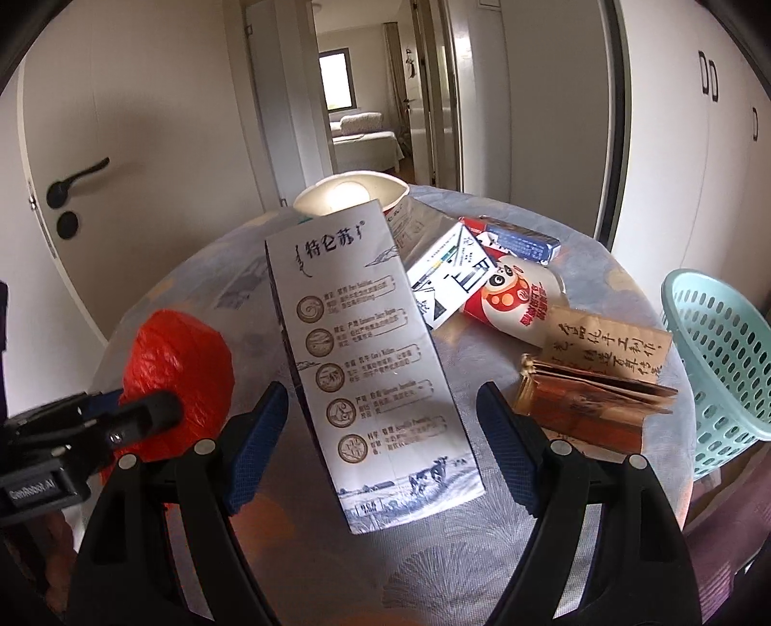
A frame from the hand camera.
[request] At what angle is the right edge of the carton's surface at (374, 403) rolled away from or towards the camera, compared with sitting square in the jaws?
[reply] 5° towards the camera
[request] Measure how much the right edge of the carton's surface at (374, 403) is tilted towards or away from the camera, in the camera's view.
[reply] 7° towards the camera
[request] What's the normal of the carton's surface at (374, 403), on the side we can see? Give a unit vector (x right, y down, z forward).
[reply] [-0.08, -0.25, -0.96]
